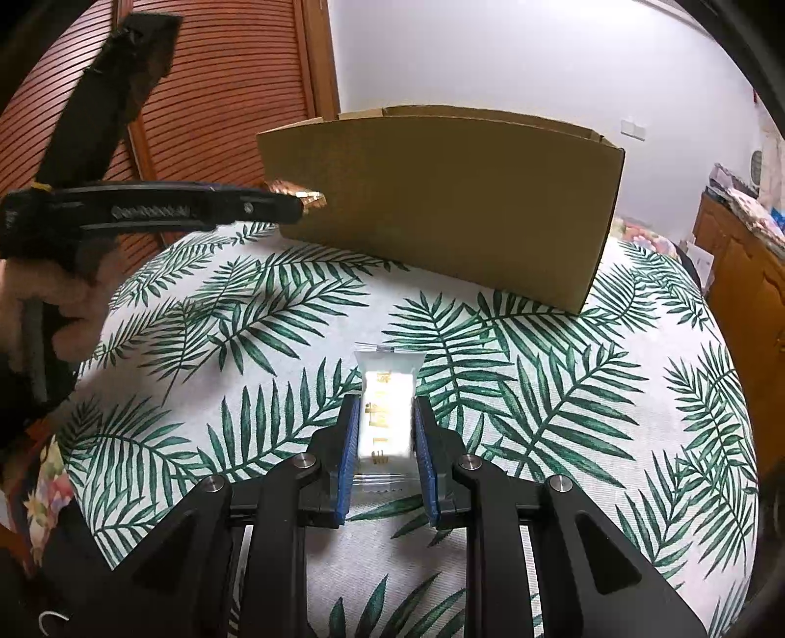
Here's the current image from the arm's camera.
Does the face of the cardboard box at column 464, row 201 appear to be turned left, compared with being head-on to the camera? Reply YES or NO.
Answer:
YES
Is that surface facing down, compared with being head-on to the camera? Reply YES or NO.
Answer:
YES
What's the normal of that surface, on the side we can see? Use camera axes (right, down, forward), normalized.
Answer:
x=-0.50, y=0.63, z=-0.59
